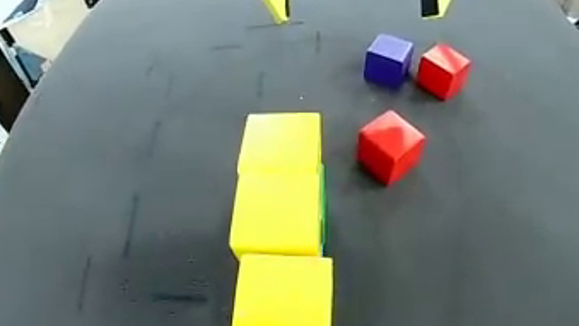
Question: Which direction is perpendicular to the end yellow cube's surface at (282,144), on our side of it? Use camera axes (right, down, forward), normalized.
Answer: x=-0.08, y=-0.59, z=-0.81

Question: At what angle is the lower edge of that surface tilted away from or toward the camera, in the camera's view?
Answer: toward by 39°

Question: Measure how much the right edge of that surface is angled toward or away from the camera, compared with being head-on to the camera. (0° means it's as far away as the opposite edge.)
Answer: toward by 7°

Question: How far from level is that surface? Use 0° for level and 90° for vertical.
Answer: 1°

